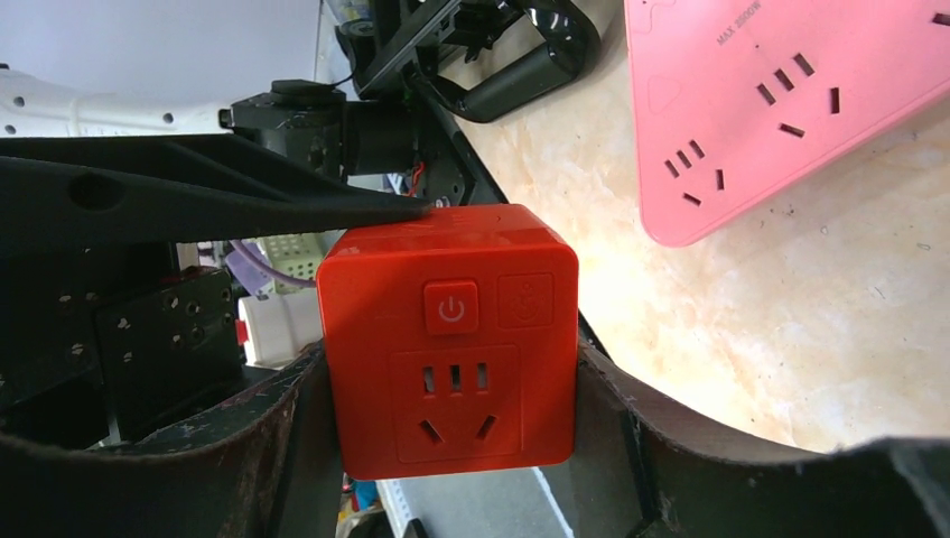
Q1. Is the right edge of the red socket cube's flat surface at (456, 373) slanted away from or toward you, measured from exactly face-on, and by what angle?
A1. 2° away

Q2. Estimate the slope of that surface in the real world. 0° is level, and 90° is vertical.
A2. 61°

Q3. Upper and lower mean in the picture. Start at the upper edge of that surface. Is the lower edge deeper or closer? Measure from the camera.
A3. Deeper

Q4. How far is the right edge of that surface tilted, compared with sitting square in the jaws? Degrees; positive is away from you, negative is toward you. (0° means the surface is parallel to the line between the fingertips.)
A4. 3

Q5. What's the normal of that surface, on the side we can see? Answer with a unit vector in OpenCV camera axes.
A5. [0.06, 0.24, -0.97]

